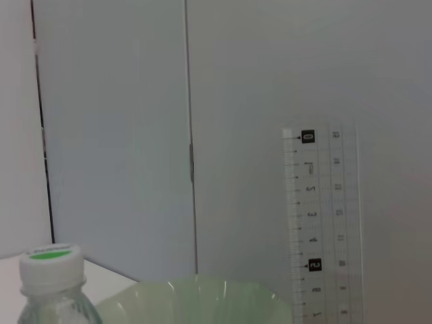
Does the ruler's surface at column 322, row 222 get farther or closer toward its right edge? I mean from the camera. Closer.
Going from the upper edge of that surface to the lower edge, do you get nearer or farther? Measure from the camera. Farther.
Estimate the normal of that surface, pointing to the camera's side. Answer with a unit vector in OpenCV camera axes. x=-0.68, y=0.13, z=-0.72
